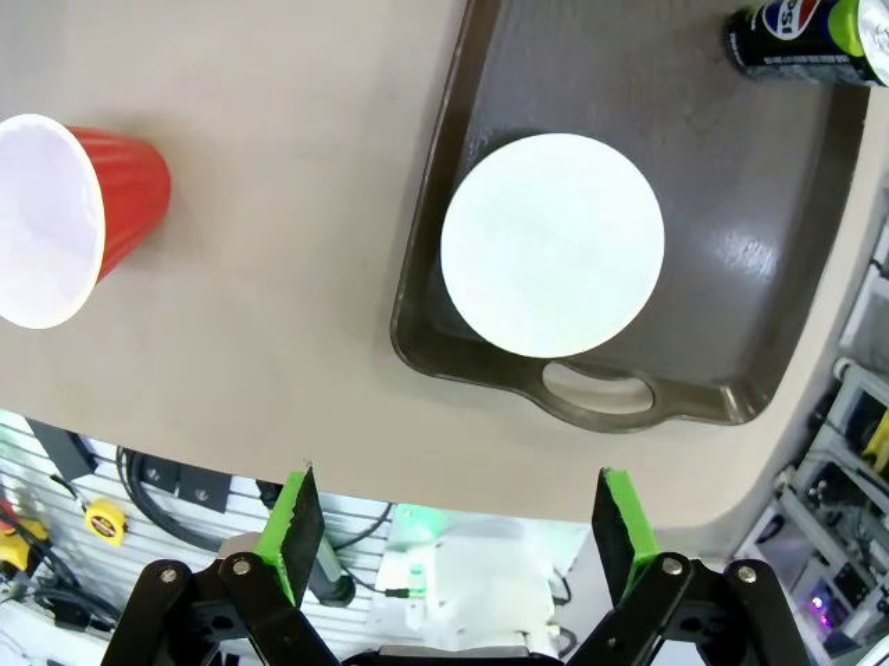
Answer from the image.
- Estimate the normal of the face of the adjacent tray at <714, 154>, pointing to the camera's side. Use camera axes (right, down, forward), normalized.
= [0.07, 0.39, -0.92]
